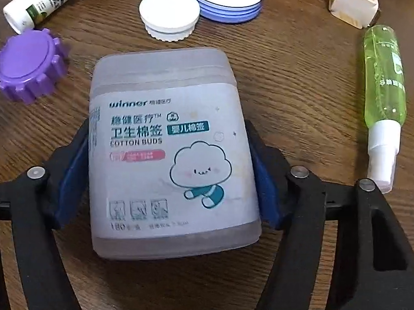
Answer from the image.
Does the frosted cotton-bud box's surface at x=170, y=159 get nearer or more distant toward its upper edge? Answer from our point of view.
more distant
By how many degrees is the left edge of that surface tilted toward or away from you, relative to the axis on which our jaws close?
0°
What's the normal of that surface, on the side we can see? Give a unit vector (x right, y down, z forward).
[0.15, -0.23, -0.96]
